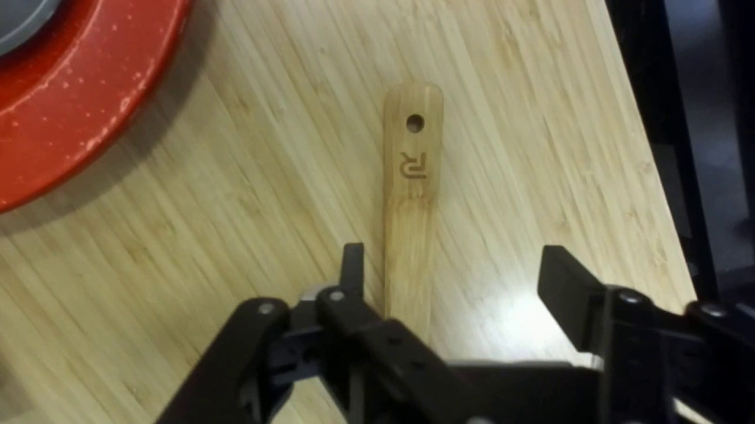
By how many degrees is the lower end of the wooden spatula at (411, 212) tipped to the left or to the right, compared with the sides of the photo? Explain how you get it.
Ends: lower (405, 340); upper (416, 83)
Result: Left by 3 degrees.

